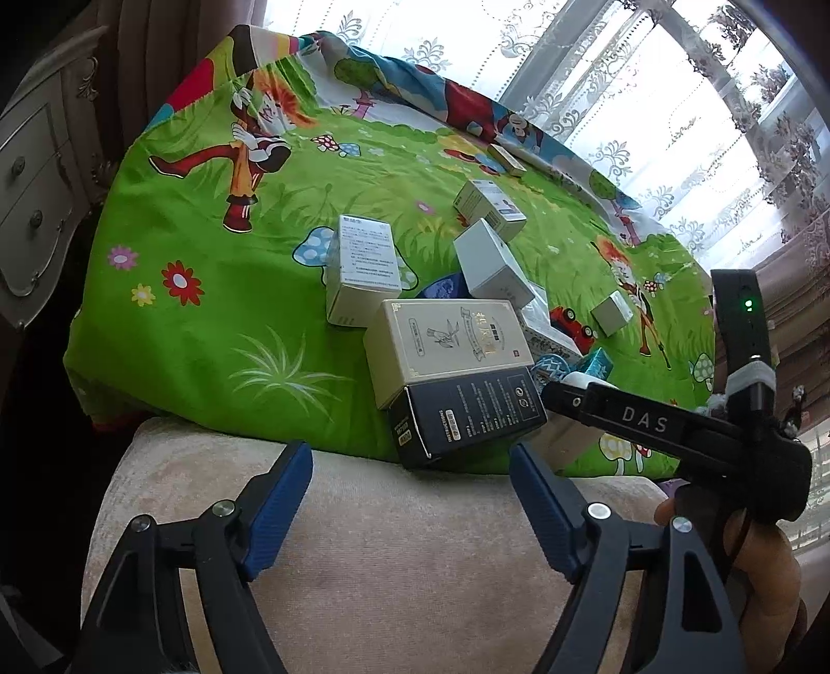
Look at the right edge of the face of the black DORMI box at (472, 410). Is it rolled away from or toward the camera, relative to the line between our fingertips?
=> Away
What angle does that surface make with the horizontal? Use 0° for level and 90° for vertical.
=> 3°
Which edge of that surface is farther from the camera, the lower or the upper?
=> Upper
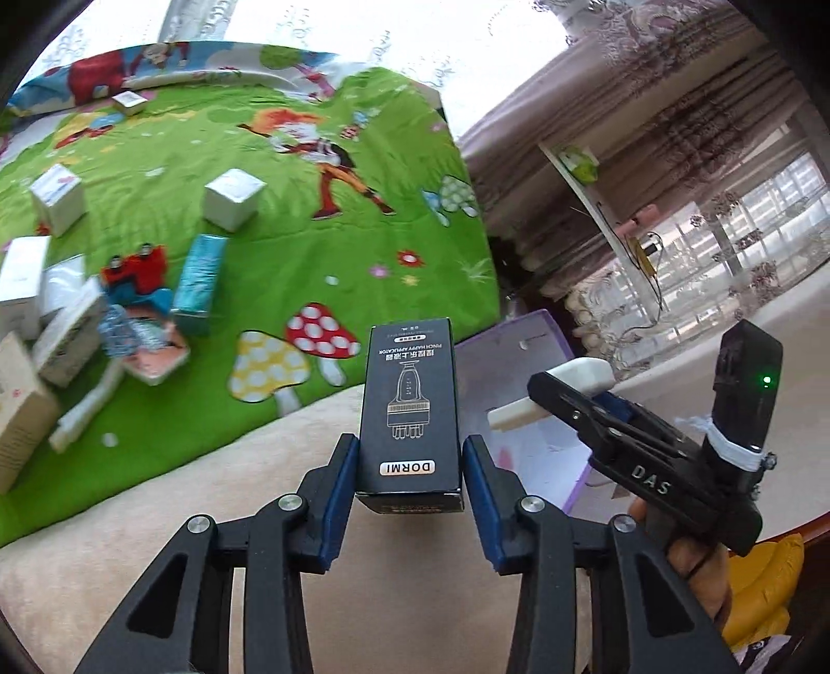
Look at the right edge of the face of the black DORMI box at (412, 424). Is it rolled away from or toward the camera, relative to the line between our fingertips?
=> Toward
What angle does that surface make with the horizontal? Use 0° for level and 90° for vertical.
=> 42°
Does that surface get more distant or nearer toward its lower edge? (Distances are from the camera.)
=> Nearer
